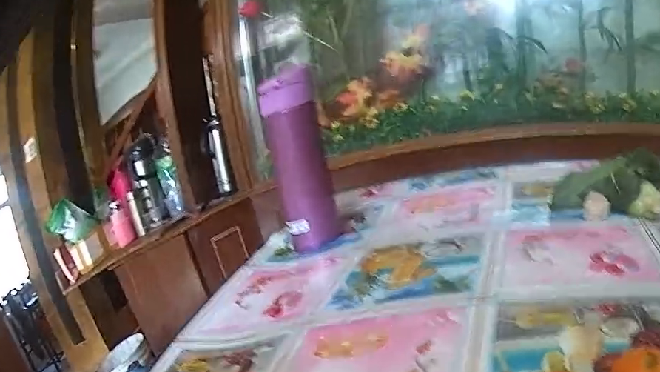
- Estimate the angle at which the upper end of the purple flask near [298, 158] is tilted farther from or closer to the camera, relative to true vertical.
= 0 degrees
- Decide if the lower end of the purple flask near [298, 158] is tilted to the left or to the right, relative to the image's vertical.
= Right
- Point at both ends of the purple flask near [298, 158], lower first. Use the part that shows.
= [319, 248] and [285, 68]
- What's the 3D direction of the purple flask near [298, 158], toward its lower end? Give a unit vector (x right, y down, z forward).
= (0.25, 0.96, 0.16)
